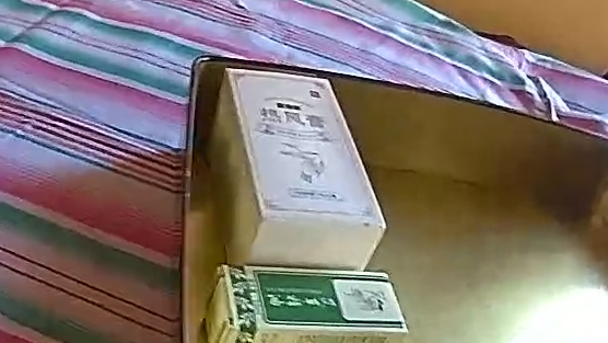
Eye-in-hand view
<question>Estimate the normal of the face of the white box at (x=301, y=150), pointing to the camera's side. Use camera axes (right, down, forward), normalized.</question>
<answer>[0.28, -0.73, -0.62]</answer>
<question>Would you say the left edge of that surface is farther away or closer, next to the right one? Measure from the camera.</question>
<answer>Closer.</answer>
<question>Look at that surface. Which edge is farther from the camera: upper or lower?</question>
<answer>The upper edge.</answer>
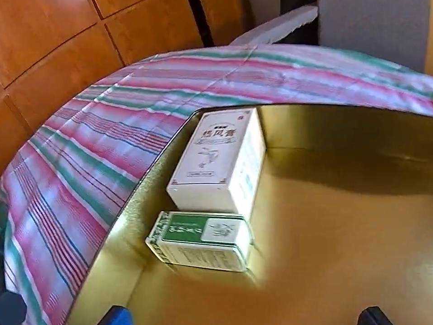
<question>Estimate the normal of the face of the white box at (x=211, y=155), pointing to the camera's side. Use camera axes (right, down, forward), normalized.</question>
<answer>[-0.30, -0.70, -0.64]</answer>
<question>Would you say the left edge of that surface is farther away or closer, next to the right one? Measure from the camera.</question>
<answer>Farther away.</answer>
